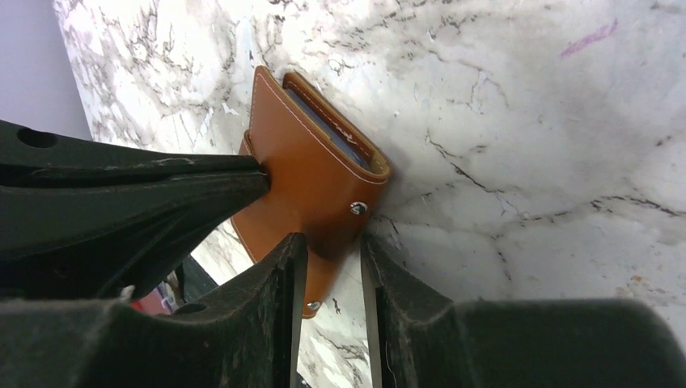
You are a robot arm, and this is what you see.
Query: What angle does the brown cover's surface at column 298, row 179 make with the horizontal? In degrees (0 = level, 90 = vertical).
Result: 2°
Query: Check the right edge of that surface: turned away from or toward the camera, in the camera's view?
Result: Toward
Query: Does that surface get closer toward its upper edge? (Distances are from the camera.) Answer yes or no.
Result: Yes
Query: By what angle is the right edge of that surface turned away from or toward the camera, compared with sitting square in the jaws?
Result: 44° toward
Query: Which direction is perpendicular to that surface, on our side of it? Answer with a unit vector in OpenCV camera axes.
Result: [-0.71, 0.27, -0.65]
